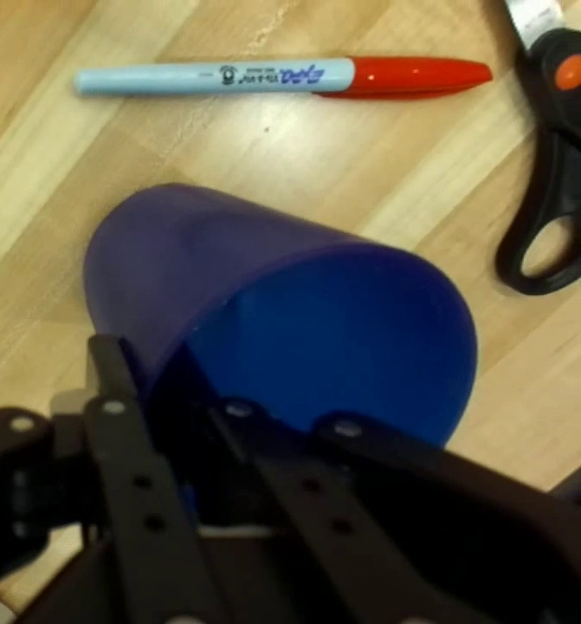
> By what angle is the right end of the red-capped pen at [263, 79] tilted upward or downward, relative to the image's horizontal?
0°
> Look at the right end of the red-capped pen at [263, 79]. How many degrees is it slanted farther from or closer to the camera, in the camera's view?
Farther by 27°
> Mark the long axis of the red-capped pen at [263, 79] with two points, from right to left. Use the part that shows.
[491, 77] and [74, 80]
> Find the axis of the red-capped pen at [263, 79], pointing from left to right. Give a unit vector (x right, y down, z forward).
[0.88, -0.04, 0.47]
